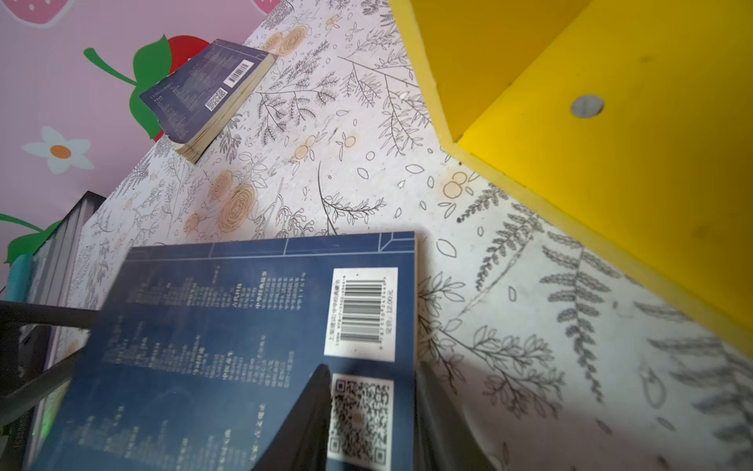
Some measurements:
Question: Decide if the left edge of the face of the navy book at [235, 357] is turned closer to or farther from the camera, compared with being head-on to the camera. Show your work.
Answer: Normal (right, down, forward): x=-0.29, y=-0.39, z=-0.87
Result: Farther from the camera.

